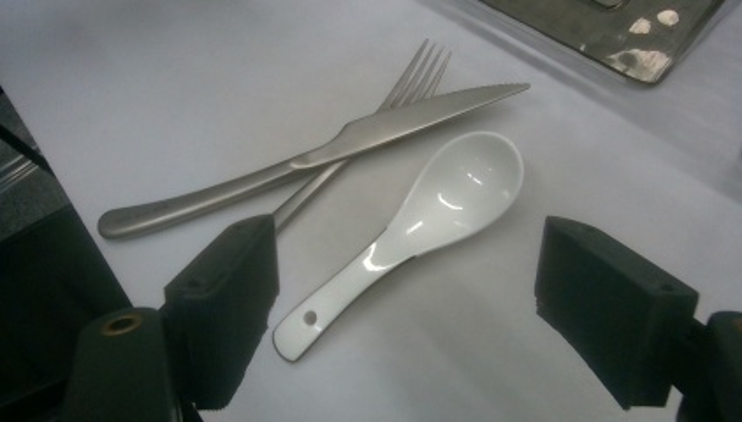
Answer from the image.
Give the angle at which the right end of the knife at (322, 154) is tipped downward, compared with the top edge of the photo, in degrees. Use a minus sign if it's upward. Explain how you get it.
Ends: right (525, 74); left (104, 242)
Result: -22
